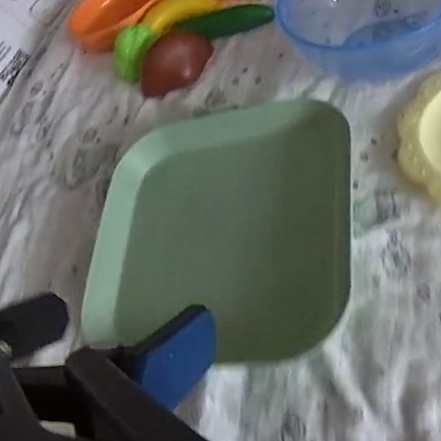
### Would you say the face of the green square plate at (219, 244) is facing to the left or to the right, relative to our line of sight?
left

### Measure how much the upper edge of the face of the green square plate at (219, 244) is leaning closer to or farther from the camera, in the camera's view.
30 deg farther

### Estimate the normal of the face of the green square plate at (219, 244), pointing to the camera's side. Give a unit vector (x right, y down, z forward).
x=-0.44, y=-0.48, z=-0.76

